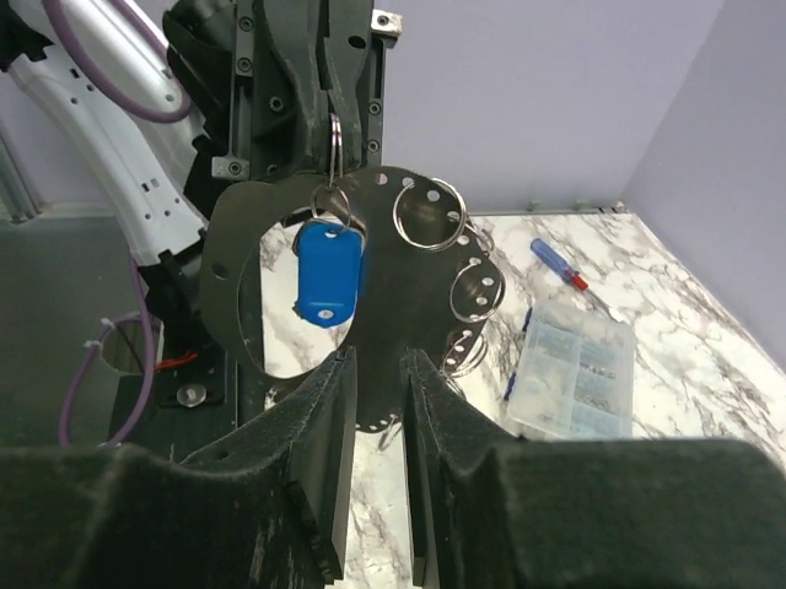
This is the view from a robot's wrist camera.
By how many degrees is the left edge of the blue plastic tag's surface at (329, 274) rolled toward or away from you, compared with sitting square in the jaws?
1° toward me
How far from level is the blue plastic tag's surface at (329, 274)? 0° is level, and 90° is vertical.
62°
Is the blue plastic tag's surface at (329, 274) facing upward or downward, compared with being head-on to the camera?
Downward
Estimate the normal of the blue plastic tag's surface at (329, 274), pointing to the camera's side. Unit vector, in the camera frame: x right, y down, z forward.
(0.00, 0.29, -0.96)
